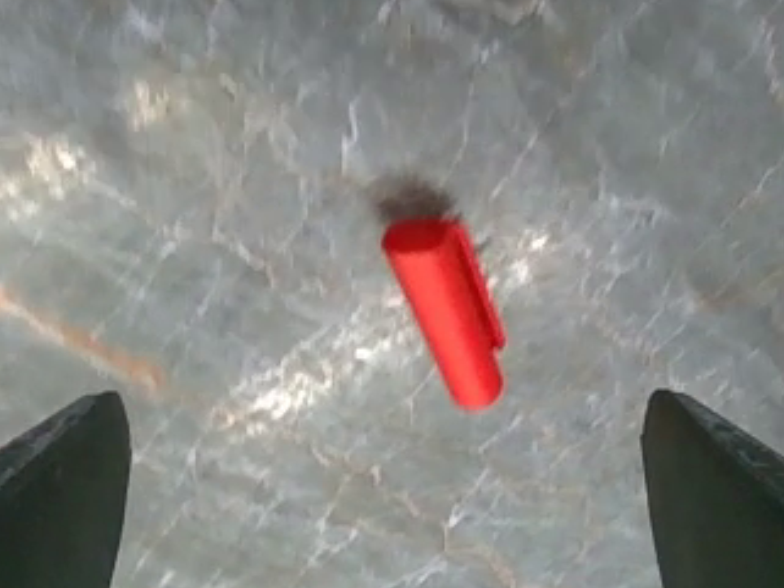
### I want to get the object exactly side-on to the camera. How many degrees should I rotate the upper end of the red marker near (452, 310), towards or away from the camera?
Turn it 38 deg away from the camera.

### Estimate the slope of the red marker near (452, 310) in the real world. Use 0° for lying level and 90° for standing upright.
2 deg.

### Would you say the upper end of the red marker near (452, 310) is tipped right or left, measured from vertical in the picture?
Left.

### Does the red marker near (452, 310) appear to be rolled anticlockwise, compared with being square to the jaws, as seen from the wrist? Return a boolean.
True

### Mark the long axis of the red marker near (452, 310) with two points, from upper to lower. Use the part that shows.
(420, 214) and (484, 407)

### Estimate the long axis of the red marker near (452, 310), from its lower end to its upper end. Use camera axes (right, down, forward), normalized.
[-0.28, -0.76, -0.58]

